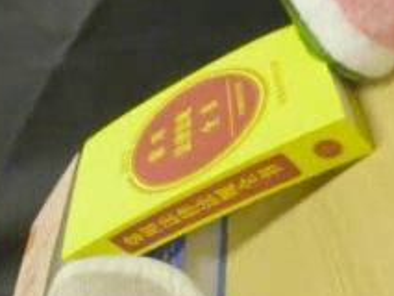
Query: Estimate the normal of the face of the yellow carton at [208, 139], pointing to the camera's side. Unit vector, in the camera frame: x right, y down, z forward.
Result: (-0.62, -0.57, -0.54)
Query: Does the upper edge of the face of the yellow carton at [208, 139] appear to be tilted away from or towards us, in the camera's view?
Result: away from us
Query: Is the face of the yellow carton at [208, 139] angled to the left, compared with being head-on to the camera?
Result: yes
